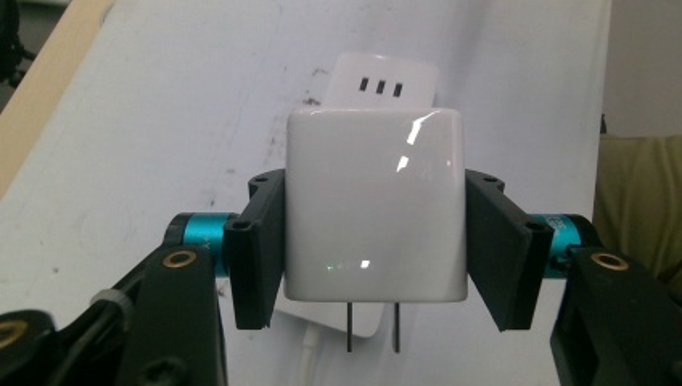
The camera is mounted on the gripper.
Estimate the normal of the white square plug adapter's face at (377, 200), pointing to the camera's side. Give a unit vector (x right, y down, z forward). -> [-0.03, -0.09, -1.00]
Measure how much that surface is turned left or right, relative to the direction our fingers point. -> 2 degrees left.
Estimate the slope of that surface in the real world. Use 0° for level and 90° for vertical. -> 16 degrees.
